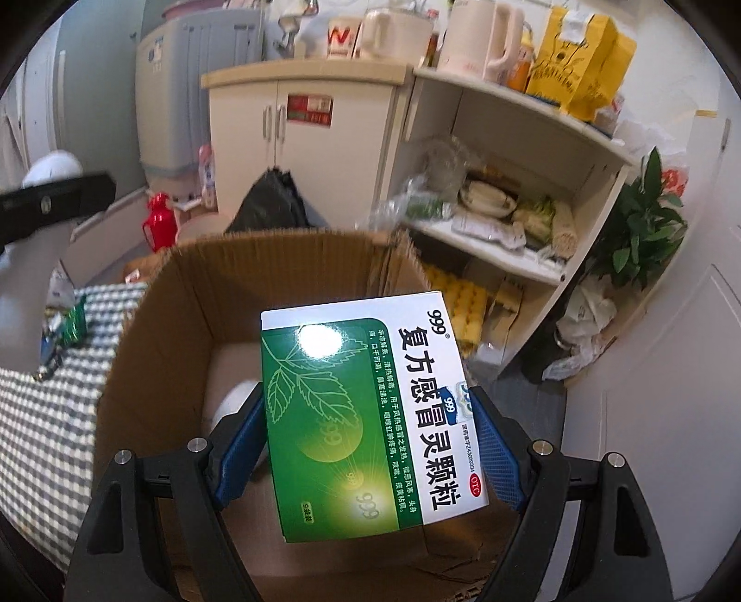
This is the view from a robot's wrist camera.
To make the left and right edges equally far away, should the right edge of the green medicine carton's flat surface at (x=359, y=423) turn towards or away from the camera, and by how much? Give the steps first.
Normal (right, down, forward): x=0.09, y=-0.50, z=-0.86
Result: turn it towards the camera by 3 deg
